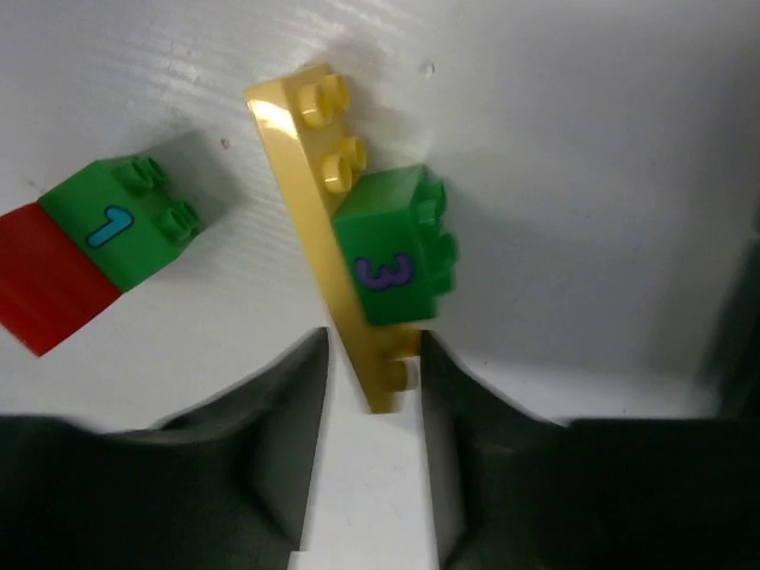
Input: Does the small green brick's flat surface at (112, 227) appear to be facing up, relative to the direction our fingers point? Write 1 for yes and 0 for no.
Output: 1
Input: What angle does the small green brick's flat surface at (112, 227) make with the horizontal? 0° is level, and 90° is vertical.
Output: 29 degrees.
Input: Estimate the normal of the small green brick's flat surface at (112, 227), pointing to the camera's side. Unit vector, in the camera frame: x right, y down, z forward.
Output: (0.19, 0.24, -0.95)
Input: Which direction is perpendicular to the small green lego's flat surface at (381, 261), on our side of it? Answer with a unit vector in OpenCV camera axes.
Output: (-0.17, 0.52, -0.84)
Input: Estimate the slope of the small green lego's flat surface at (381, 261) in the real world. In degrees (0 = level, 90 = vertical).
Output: 2 degrees.
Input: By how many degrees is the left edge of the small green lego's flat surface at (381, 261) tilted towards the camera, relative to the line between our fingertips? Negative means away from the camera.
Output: -8
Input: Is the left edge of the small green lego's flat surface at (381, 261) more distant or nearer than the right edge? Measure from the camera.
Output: More distant.
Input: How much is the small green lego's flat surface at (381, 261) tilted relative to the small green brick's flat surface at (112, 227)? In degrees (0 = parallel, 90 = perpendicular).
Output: 27 degrees.
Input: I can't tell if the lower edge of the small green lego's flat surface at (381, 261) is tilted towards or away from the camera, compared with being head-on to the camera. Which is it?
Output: Away.
